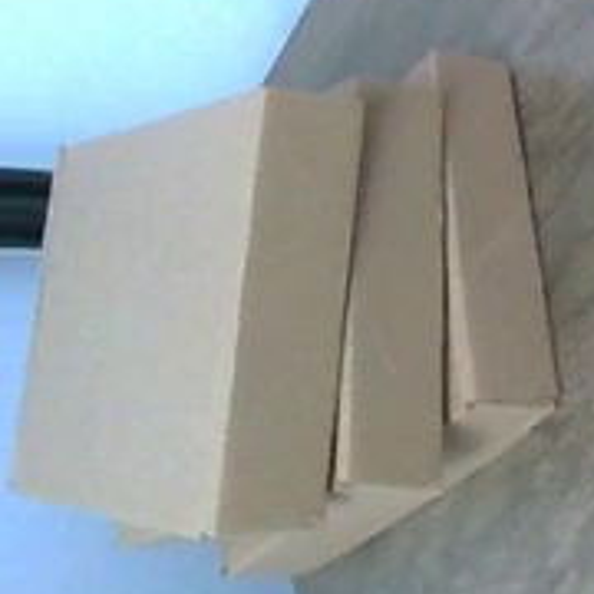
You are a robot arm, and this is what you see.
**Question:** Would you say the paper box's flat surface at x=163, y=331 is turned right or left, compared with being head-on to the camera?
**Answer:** left

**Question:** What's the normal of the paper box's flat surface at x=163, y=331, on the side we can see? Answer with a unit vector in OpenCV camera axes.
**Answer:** [-0.93, -0.07, -0.36]

